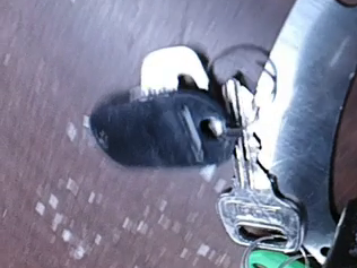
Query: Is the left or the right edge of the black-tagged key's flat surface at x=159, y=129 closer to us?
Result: right
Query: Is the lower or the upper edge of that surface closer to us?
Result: upper
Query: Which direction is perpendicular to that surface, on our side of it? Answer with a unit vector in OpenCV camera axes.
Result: [-0.47, 0.47, -0.75]
